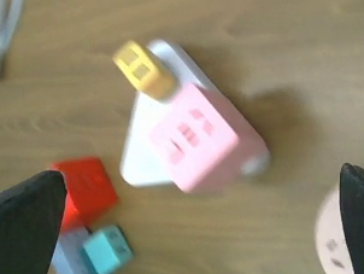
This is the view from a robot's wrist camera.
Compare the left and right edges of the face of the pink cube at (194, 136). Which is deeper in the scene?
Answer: Left.
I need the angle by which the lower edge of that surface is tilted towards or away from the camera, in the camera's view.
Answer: Towards by 7°.
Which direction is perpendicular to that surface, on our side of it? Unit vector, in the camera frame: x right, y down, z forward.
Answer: x=-0.50, y=-0.11, z=-0.86
